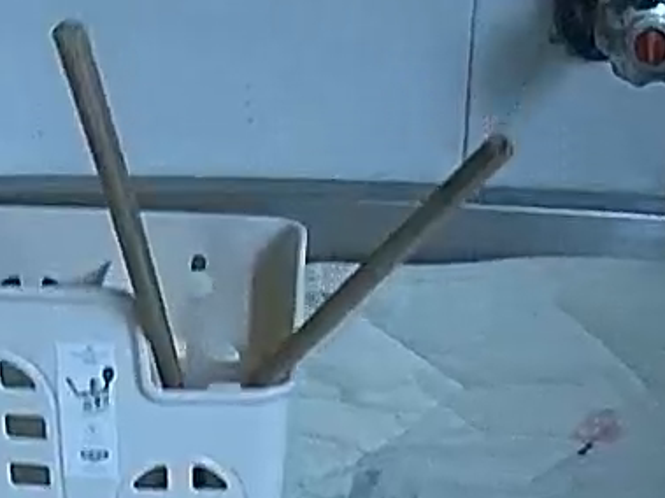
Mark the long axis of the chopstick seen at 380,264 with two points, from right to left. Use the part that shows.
507,136 and 251,390
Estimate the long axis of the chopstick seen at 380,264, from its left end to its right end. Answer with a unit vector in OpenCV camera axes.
x=0.55, y=-0.58, z=-0.60
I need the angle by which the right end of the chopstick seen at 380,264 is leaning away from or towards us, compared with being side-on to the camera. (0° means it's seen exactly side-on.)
37° towards
